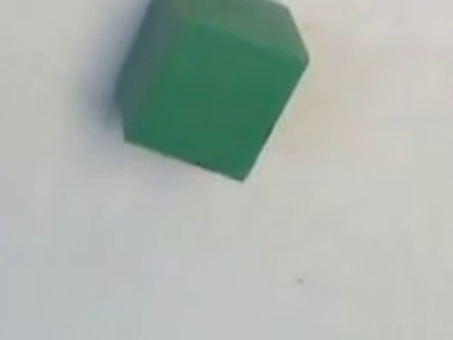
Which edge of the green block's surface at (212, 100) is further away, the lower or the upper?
Lower.

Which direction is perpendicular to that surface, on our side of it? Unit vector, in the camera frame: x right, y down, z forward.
(0.04, 0.50, -0.87)

